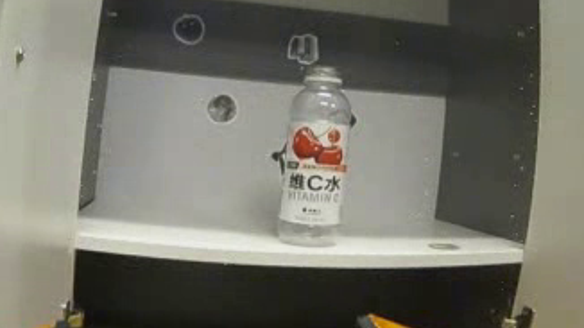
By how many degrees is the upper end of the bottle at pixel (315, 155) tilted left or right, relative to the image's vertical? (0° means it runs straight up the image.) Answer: Right by 6 degrees.
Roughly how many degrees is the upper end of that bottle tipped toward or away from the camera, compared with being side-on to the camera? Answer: Toward by 5 degrees.
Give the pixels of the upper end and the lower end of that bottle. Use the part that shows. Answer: (324, 66) and (305, 244)
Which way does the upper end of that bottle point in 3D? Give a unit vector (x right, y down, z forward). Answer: x=0.09, y=-0.99, z=-0.11
